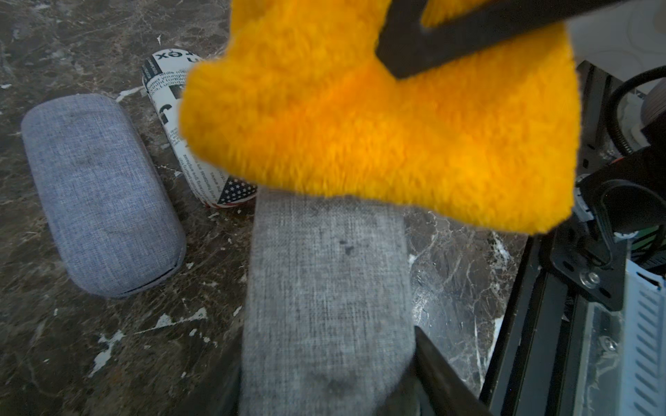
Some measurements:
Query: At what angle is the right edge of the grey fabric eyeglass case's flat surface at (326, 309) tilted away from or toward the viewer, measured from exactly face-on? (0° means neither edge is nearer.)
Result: away from the viewer by 3 degrees
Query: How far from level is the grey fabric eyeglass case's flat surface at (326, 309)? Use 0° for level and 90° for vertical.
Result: 10 degrees
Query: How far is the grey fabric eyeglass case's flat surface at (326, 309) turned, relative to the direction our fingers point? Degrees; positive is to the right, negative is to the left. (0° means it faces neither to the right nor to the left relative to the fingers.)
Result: 5
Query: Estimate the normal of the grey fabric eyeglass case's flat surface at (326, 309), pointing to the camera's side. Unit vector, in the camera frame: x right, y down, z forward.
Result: (0.07, -0.30, -0.95)
